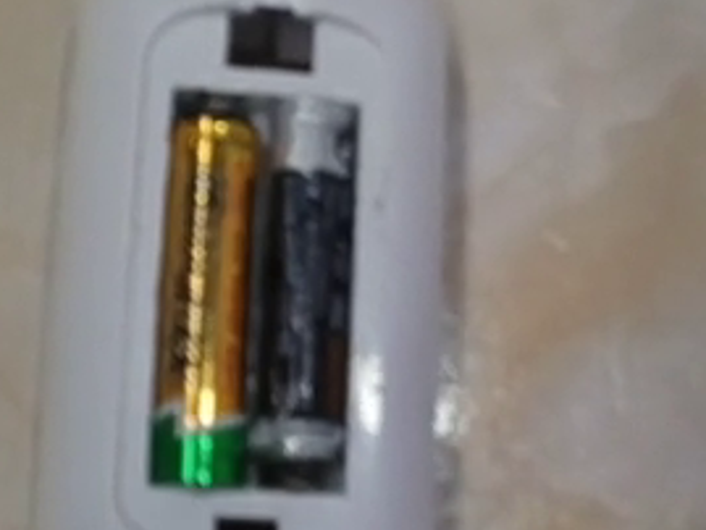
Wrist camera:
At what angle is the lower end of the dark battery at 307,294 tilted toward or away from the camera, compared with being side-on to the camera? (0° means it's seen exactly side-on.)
Toward the camera by 14°.

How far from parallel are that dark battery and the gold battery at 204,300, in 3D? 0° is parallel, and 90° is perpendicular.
0°.

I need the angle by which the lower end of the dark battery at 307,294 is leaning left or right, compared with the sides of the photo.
Left by 2°.

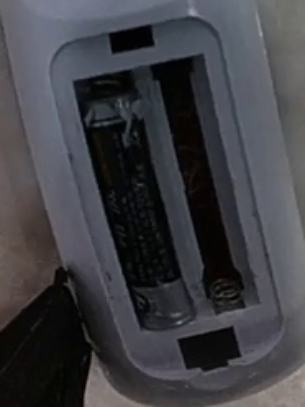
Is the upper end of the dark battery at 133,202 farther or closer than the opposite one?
Closer.

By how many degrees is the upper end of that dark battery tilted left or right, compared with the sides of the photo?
Left by 14°.

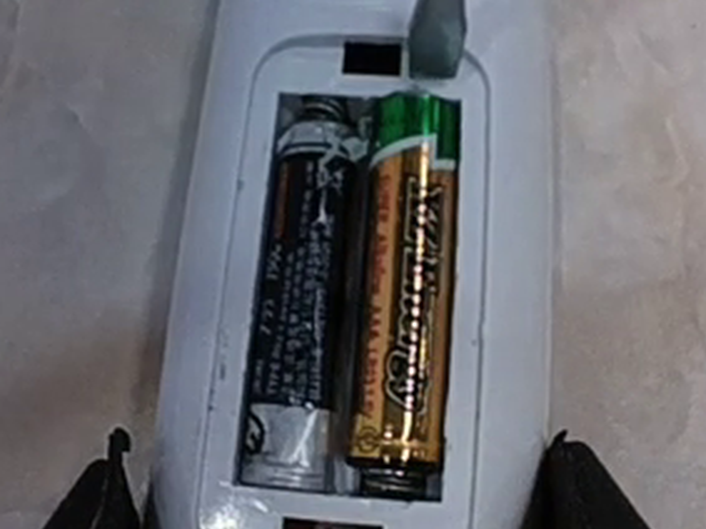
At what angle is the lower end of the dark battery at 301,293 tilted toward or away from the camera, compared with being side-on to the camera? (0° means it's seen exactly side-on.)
Toward the camera by 12°.

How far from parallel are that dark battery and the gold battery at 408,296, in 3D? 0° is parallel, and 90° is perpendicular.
1°.

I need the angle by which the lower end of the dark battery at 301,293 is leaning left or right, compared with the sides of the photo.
Left by 5°.

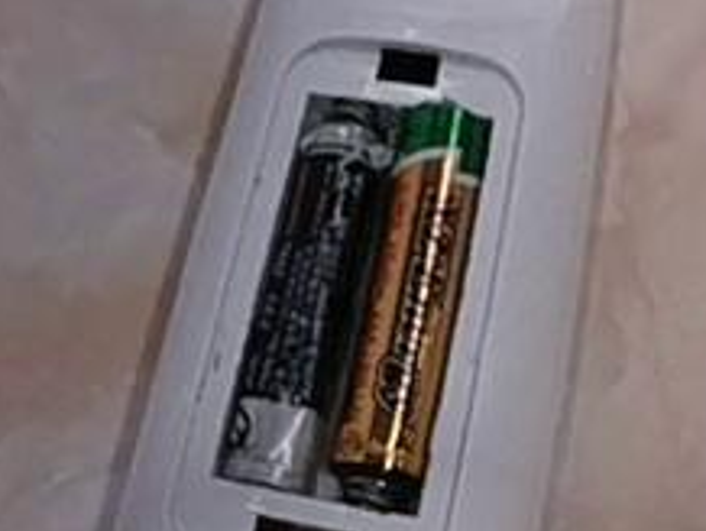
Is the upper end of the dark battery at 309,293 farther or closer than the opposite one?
Farther.

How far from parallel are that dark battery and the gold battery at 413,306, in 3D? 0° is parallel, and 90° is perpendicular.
1°.

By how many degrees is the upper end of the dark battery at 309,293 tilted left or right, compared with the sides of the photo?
Right by 14°.

